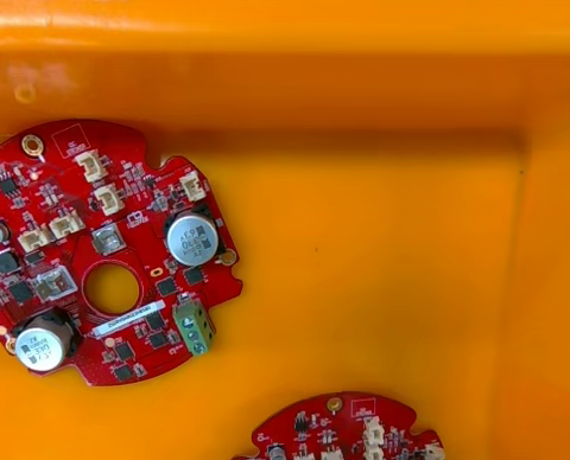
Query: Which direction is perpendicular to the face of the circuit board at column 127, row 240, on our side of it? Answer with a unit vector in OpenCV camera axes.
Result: (0.17, 0.16, -0.97)
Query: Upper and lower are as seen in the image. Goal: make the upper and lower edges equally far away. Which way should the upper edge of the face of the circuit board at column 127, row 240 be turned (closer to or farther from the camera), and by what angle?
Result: turn it farther from the camera by 10°
